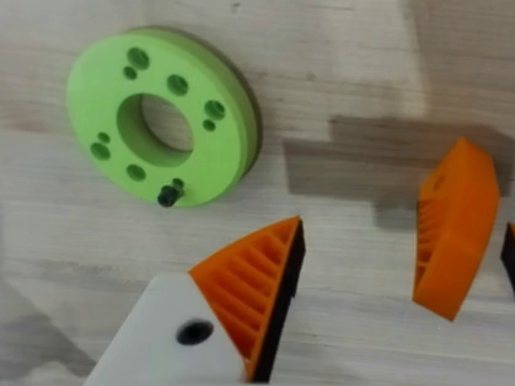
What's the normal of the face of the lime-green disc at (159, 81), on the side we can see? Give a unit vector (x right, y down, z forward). x=-0.33, y=0.49, z=-0.80
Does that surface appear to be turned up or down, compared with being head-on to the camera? Down
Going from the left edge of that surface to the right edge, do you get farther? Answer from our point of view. No
